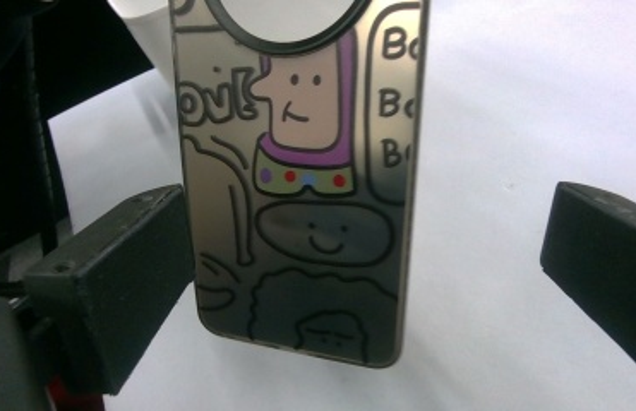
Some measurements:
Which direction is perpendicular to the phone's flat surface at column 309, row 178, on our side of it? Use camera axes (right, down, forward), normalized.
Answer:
(-0.31, 0.22, -0.92)
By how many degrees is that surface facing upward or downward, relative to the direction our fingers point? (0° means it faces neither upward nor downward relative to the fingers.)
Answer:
5° up
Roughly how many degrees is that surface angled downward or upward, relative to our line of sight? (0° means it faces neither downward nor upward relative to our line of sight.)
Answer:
9° down
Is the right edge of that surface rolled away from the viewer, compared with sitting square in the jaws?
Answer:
no
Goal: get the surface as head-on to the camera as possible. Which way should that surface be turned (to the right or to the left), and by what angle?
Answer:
turn it 20° right
